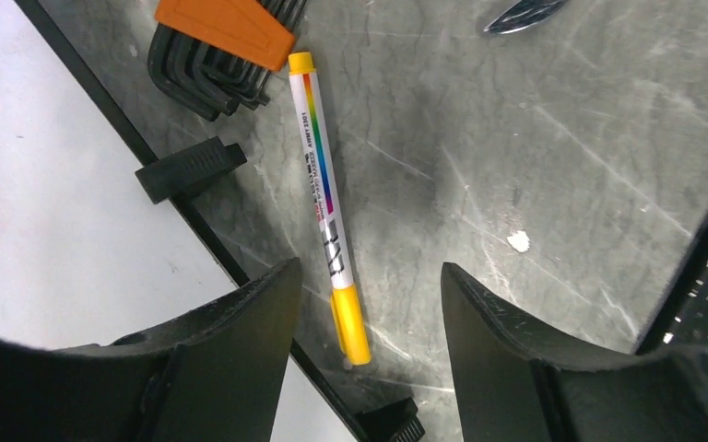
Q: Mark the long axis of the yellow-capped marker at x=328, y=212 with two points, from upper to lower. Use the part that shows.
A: x=298, y=51 and x=358, y=366
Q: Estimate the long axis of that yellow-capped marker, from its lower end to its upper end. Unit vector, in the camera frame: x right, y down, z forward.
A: (-0.16, -0.94, -0.30)
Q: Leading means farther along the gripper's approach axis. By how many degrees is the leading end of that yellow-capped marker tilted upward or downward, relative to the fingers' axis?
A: upward by 58 degrees
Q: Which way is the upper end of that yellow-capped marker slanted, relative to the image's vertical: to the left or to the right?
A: to the left
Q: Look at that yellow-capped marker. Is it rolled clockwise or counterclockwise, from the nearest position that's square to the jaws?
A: counterclockwise
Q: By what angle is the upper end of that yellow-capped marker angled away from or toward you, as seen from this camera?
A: toward me by 18 degrees
